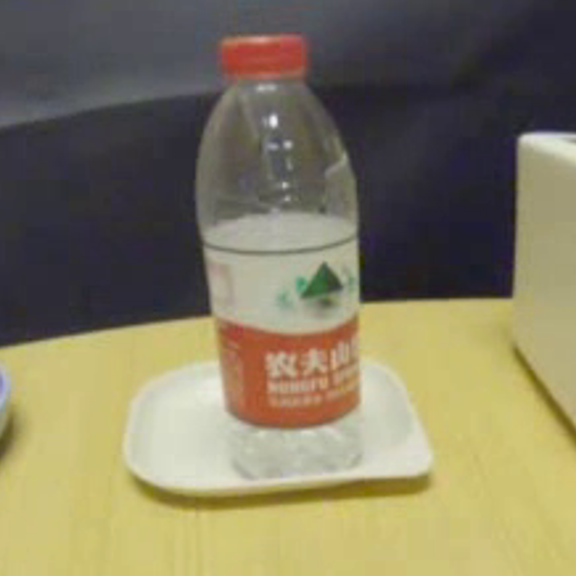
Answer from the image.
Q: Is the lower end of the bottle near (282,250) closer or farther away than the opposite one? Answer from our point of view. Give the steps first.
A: Ends: lower (294,476); upper (267,36)
Axis, upper to lower (right, down, forward): [0.04, 0.97, 0.24]
Result: Farther away.
